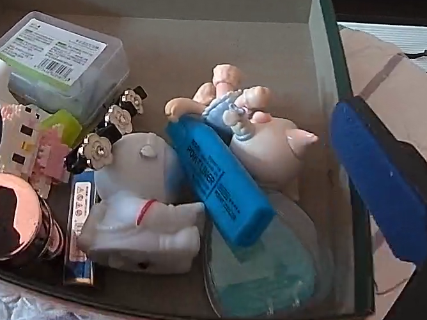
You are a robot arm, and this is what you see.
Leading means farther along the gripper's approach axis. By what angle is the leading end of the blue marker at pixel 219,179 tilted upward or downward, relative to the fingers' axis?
Down by 5 deg
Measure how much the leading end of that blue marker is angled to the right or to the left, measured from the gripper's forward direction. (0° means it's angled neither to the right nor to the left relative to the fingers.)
Left by 15 deg
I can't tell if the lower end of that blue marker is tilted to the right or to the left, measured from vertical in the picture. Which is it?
Right
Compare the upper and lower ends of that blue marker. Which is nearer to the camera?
Lower
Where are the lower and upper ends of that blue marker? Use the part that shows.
260,240 and 178,117
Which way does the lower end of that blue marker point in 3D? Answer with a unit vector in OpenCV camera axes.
(0.37, 0.55, -0.75)
